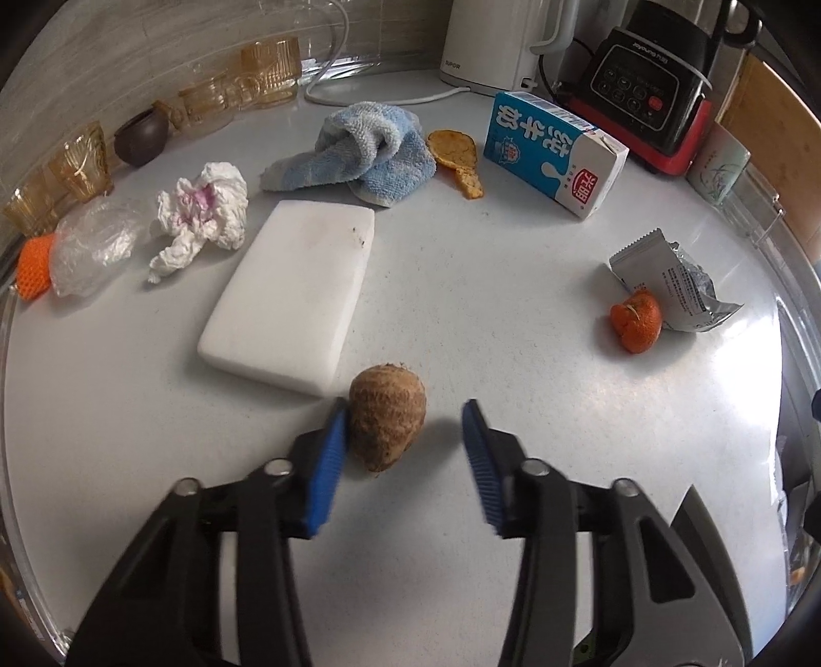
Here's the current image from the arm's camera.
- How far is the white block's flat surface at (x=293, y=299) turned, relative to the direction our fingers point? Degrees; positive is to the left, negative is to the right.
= -5
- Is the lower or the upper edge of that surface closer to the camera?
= Lower
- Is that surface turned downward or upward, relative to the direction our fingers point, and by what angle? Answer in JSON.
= {"direction": "up", "degrees": 43}
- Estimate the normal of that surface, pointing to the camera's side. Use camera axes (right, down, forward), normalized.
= x=0.09, y=-0.46, z=-0.88
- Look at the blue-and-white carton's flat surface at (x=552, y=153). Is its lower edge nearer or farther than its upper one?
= Farther
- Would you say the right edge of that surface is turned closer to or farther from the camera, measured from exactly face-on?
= Closer
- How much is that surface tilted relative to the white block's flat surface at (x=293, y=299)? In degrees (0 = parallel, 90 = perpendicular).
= 89 degrees
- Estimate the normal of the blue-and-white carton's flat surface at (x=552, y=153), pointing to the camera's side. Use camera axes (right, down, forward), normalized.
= x=-0.74, y=0.56, z=-0.39
